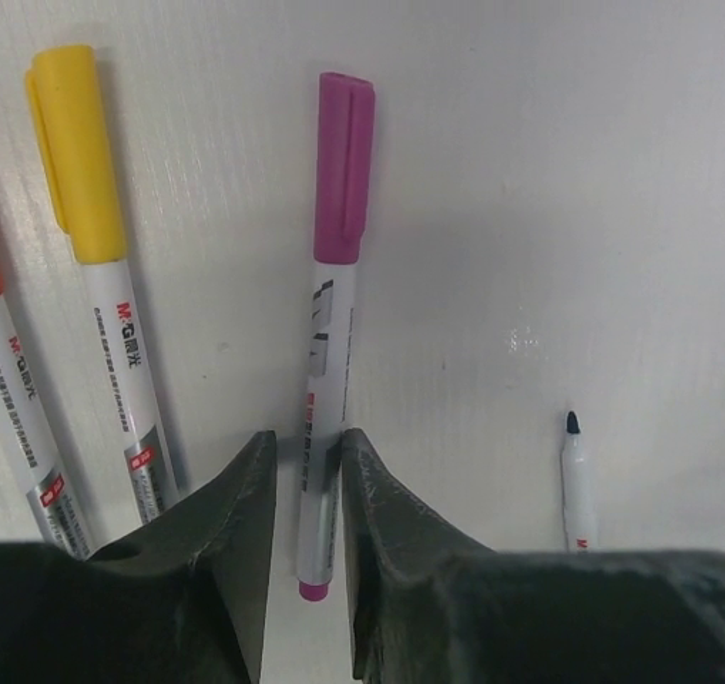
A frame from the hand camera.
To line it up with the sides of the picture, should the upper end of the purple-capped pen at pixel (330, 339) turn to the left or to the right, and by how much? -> Turn it 4° left
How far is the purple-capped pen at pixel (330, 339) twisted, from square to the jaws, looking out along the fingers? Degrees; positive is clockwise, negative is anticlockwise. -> 5
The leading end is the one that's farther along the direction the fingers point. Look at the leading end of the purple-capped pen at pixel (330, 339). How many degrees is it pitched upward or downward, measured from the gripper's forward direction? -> 61° up
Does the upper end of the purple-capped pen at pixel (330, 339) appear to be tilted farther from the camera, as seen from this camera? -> No
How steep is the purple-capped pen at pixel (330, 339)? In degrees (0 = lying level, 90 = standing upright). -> 0°
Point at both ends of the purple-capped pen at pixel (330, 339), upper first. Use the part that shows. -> (350, 74) and (310, 600)
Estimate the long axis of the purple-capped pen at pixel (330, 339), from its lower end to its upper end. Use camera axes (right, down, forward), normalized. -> [0.09, -0.95, -0.30]
